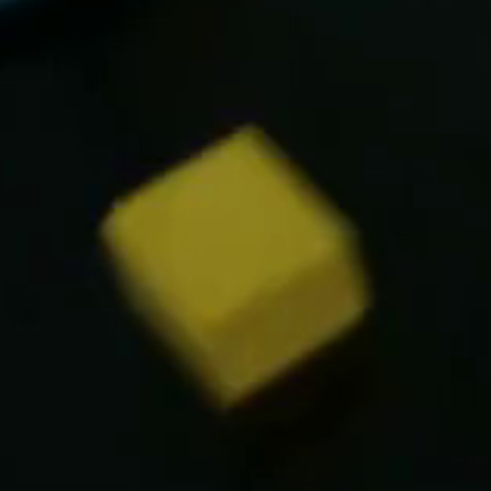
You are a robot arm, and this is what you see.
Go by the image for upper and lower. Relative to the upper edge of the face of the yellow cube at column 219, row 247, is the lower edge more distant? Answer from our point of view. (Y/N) N
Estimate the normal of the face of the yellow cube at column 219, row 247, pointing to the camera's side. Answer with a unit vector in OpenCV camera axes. [-0.14, -0.55, -0.83]
